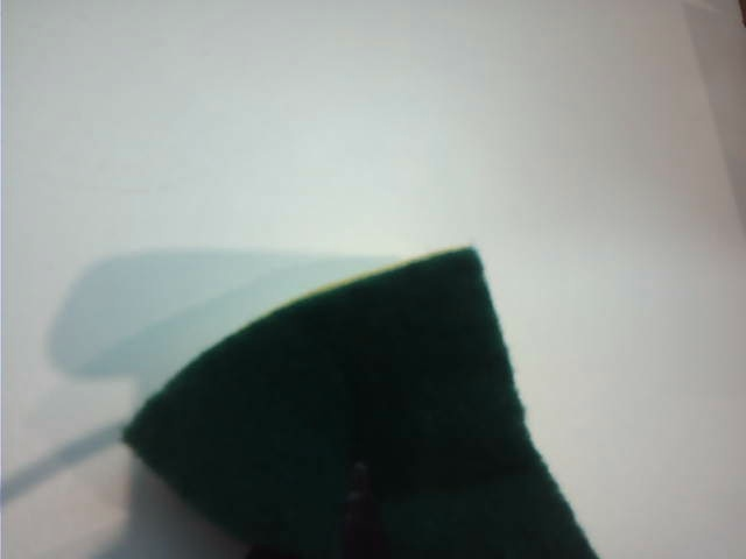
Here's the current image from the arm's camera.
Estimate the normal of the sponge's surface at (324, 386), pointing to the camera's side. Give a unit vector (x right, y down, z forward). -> x=0.17, y=-0.06, z=-0.98
